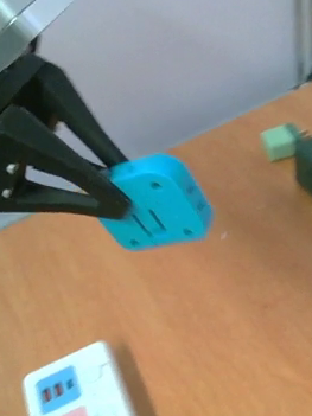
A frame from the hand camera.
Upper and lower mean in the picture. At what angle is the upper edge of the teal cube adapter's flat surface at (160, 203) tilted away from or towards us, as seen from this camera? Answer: towards by 42°
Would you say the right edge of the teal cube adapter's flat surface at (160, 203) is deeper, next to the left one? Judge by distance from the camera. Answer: nope
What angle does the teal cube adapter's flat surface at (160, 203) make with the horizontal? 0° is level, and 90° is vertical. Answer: 89°
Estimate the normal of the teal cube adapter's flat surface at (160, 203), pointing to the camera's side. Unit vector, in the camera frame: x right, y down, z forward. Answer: [-0.29, 0.65, -0.70]
